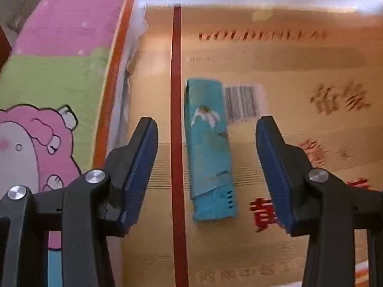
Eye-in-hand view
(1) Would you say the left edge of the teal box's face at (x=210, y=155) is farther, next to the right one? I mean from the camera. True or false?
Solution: false
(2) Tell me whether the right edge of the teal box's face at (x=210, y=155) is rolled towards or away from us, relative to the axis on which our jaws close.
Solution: away
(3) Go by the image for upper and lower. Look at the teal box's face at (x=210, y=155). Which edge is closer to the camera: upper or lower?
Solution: the lower edge
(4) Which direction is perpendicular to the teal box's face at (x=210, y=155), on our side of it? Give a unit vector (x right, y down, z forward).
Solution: x=0.14, y=-0.36, z=-0.92
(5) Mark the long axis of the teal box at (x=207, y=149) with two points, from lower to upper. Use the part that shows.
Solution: (x=216, y=220) and (x=199, y=77)
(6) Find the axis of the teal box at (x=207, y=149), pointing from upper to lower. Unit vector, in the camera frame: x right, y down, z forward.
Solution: x=0.08, y=0.93, z=-0.36
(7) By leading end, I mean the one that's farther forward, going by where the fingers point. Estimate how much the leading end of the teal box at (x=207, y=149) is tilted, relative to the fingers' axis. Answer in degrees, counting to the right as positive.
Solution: -8
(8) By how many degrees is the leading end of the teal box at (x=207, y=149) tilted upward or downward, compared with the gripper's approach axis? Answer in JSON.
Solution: {"direction": "up", "degrees": 35}
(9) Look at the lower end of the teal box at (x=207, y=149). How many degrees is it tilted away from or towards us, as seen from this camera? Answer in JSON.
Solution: {"direction": "towards", "degrees": 21}
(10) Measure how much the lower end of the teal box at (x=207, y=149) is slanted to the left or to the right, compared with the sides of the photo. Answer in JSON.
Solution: {"direction": "right", "degrees": 7}
